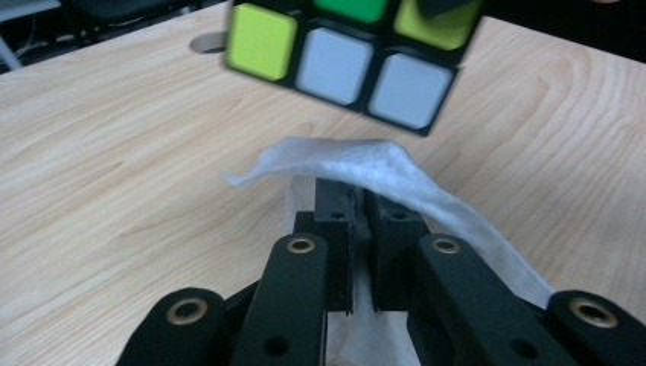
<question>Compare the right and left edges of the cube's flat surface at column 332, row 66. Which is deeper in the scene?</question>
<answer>the left edge</answer>
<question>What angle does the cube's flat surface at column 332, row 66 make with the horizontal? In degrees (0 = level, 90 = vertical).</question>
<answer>71°</answer>
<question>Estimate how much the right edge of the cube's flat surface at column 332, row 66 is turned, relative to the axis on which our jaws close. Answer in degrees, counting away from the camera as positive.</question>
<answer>-11</answer>
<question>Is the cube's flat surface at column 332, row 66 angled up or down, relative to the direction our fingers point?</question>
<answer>down</answer>
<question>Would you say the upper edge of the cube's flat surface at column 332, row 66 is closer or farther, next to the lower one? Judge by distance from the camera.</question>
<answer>closer</answer>
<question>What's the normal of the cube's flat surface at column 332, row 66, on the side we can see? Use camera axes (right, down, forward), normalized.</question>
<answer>(-0.19, 0.48, -0.86)</answer>
